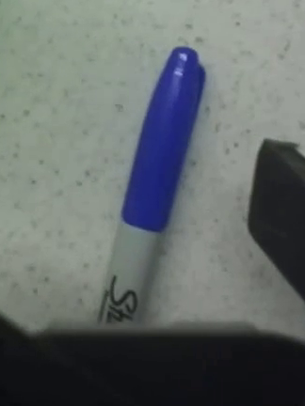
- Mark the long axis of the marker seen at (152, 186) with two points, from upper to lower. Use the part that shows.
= (189, 48) and (114, 327)
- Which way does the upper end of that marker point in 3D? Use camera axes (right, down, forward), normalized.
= x=0.27, y=-0.94, z=-0.22
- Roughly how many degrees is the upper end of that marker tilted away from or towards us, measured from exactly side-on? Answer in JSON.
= {"direction": "towards", "degrees": 12}
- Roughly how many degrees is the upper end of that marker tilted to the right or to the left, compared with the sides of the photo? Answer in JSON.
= {"direction": "right", "degrees": 15}
